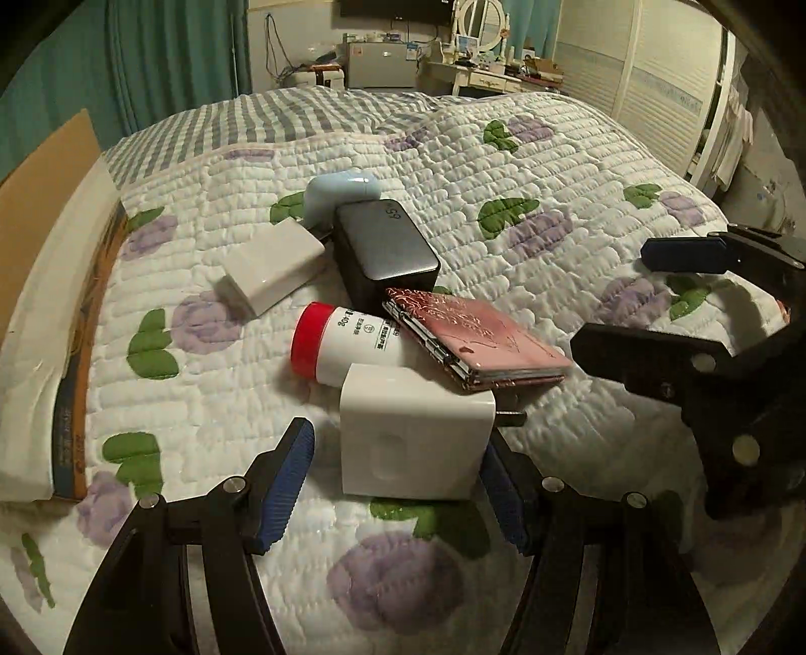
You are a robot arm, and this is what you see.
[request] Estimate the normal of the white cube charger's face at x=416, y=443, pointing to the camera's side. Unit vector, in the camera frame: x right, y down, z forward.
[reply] x=-0.04, y=0.25, z=-0.97
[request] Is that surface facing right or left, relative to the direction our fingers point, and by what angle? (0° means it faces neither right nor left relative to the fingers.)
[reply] left by 5 deg
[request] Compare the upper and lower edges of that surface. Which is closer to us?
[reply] upper
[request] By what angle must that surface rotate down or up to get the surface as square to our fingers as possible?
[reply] turn it up by 3 deg
